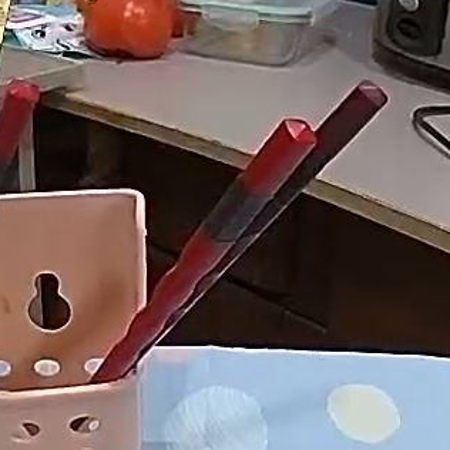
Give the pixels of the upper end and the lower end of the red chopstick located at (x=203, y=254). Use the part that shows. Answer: (x=306, y=123) and (x=101, y=387)
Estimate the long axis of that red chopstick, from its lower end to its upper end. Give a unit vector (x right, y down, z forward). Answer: [0.46, -0.60, -0.66]
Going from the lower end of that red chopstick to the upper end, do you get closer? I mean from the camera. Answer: Yes.
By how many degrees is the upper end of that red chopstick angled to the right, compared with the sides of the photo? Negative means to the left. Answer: 38
